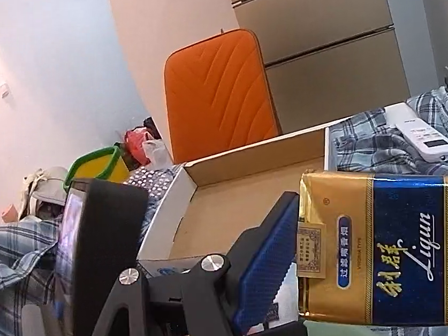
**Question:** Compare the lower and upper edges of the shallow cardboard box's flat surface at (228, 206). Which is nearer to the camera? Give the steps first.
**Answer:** Normal (right, down, forward): [-0.47, -0.76, -0.45]
Result: Lower.

